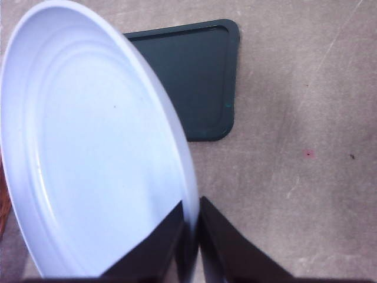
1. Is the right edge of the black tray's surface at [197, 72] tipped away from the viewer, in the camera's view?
Nope.
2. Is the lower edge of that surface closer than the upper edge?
Yep.
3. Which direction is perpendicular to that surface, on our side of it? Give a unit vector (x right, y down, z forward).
x=-0.29, y=-0.35, z=-0.89
